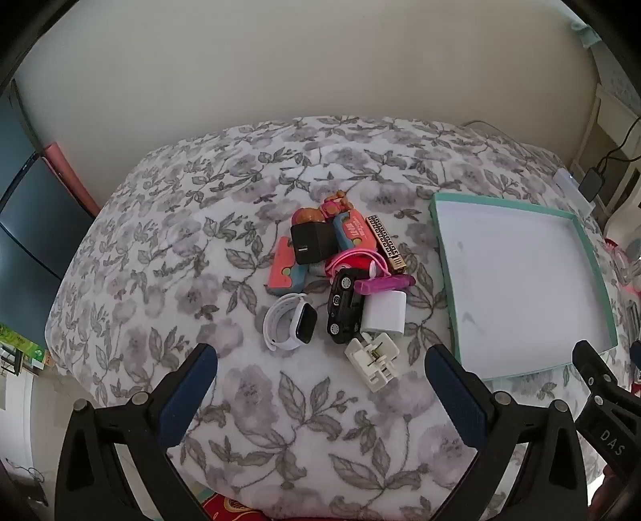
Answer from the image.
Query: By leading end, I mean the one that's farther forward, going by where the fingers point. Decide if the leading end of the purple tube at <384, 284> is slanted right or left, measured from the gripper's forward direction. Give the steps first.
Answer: Ends: right <414, 279>; left <354, 288>
Axis, left to right (right, down, forward): [0.84, -0.04, 0.55]
Fingers: [-0.02, -0.21, 0.98]
Result: right
